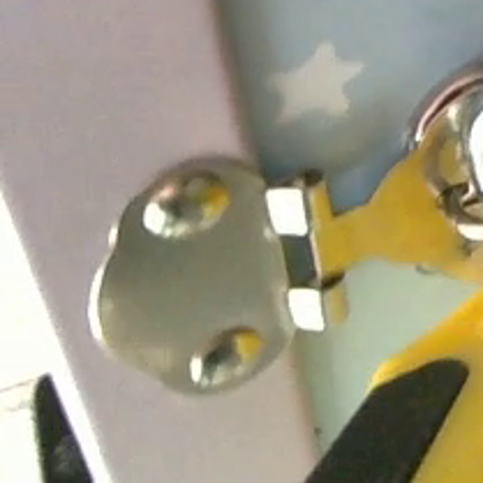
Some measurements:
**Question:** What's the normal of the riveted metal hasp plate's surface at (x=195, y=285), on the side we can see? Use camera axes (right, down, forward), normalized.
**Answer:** [0.22, 0.56, -0.80]

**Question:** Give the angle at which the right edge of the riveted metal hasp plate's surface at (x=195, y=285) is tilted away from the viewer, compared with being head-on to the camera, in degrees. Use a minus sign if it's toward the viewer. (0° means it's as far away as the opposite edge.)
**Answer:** 14

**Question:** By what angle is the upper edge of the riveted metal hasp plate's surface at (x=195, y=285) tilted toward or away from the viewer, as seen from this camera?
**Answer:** 37 degrees toward

